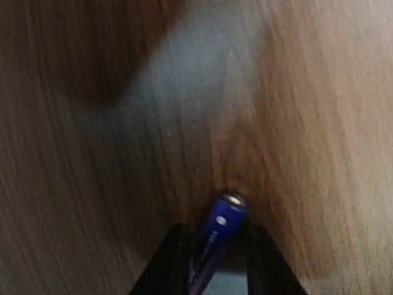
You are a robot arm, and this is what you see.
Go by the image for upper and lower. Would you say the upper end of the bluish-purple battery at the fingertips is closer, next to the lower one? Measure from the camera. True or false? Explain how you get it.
Ends: upper (235, 193); lower (191, 294)
Axis, lower to upper (right, down, forward): x=0.32, y=-0.90, z=-0.30
Result: true
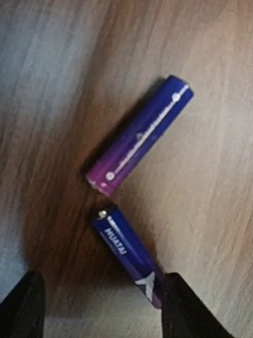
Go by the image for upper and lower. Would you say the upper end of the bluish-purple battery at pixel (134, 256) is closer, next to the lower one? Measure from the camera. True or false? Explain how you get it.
Ends: upper (103, 209); lower (166, 304)
Axis, lower to upper (right, down, forward): x=-0.51, y=-0.84, z=-0.20
Result: true
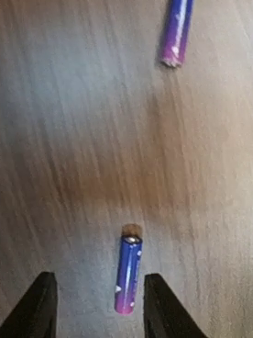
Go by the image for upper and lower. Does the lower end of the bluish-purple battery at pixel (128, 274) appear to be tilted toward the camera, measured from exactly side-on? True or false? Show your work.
Ends: lower (122, 314); upper (132, 235)
Axis, upper to lower (right, down, forward): x=-0.08, y=0.97, z=0.23
Result: false
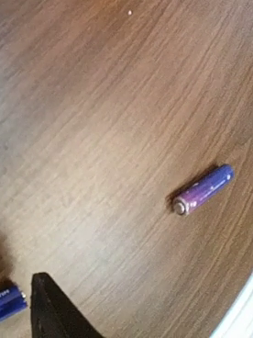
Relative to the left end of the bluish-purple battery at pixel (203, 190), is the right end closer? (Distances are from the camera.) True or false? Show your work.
Ends: right (232, 168); left (174, 210)
Axis, left to right (right, down, forward): x=0.76, y=-0.36, z=0.53
Result: false
